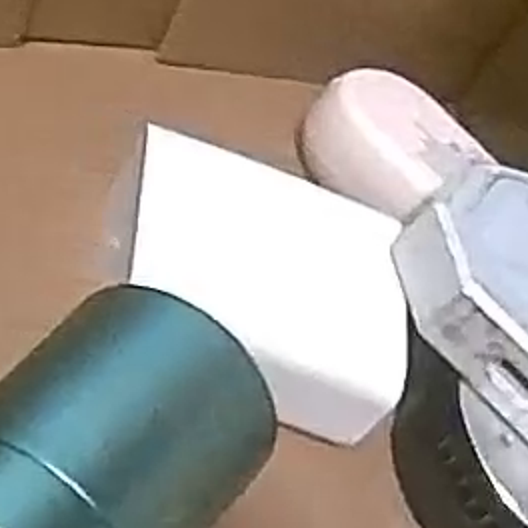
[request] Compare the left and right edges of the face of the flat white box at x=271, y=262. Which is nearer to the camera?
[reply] Left.
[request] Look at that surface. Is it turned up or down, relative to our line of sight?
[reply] Up.
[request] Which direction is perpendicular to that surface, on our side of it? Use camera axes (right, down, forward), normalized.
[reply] (0.42, -0.56, -0.71)
